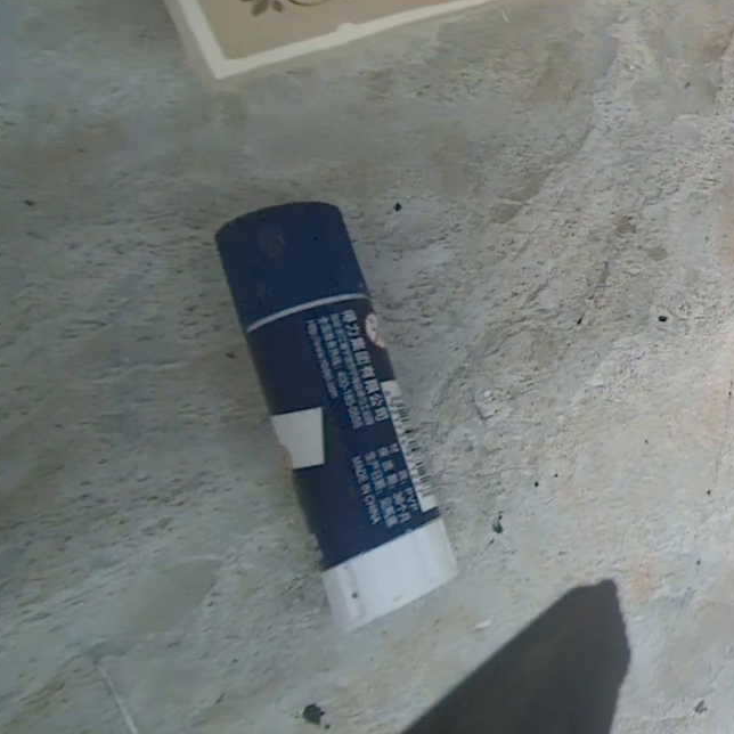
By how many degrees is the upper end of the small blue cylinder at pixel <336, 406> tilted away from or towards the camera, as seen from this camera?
Away by 7 deg.
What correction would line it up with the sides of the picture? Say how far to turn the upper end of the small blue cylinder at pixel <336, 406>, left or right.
Turn it right by 16 deg.
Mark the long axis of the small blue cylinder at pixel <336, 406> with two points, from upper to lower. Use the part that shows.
<279, 205> and <394, 608>
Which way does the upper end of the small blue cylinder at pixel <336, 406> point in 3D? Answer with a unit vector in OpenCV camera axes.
[-0.29, -0.95, 0.15]
